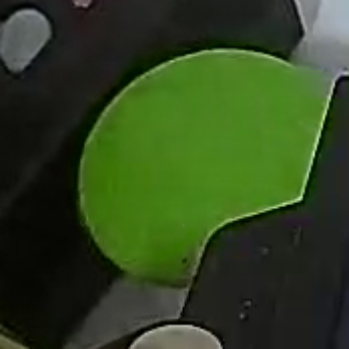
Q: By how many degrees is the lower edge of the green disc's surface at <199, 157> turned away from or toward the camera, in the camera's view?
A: toward by 30 deg
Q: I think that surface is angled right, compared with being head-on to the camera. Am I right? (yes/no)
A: no
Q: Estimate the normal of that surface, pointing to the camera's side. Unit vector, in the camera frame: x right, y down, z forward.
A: (-0.31, -0.47, -0.82)
